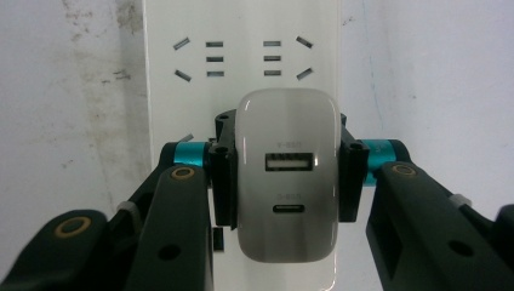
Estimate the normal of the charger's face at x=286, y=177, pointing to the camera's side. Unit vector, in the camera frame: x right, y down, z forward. (0.00, 0.08, -1.00)
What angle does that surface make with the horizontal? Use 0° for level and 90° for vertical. 1°
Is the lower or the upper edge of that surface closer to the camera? the upper edge
